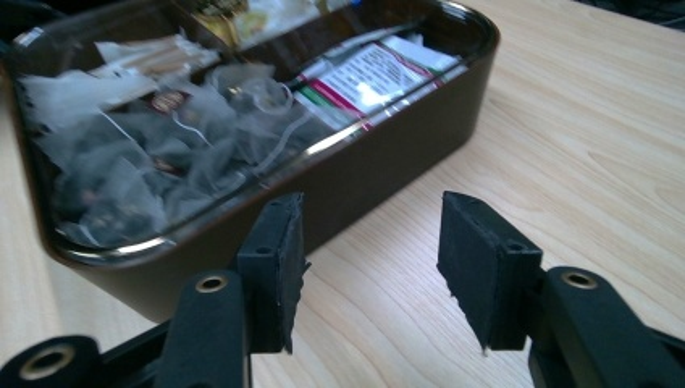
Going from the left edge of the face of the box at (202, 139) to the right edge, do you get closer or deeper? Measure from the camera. Closer.
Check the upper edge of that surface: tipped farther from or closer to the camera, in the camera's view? Farther from the camera.
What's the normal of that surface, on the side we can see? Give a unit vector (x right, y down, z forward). x=-0.08, y=-0.67, z=-0.74
